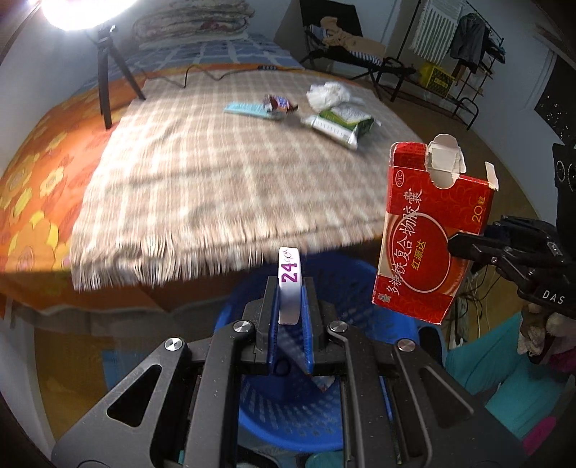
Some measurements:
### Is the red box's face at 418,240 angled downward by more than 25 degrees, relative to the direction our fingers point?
no

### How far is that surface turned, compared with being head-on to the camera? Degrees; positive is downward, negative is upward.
27

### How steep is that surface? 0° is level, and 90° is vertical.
76 degrees

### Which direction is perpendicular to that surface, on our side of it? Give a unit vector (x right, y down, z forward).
(-0.60, 0.42, -0.68)

